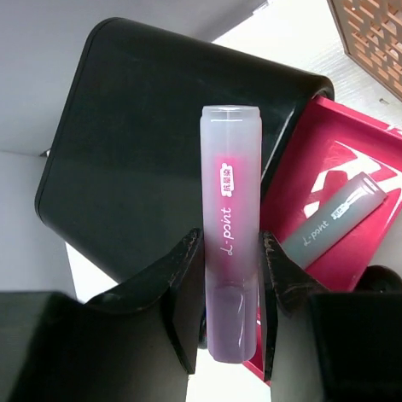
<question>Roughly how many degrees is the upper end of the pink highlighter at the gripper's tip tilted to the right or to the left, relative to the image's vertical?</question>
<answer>left by 1°</answer>
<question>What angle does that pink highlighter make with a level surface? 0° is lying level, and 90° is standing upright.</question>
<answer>14°</answer>
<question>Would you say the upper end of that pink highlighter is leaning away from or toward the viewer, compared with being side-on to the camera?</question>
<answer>toward</answer>
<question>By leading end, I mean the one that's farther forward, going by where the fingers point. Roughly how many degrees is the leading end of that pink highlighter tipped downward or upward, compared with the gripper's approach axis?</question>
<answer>up by 53°</answer>
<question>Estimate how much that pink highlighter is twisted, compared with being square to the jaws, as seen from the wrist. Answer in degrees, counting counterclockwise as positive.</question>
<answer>0</answer>
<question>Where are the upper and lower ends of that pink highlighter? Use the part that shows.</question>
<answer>x=230, y=106 and x=233, y=363</answer>
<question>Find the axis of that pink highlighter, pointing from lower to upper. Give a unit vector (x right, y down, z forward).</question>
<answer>[-0.03, -0.97, -0.24]</answer>
